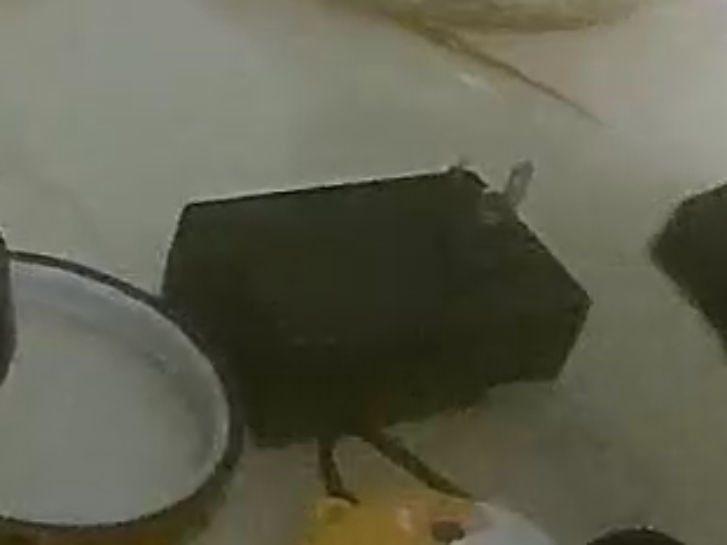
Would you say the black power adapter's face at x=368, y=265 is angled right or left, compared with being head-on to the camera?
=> right
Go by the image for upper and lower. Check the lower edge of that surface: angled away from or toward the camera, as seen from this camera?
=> toward
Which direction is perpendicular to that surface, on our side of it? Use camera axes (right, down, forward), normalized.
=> [0.26, -0.74, -0.62]
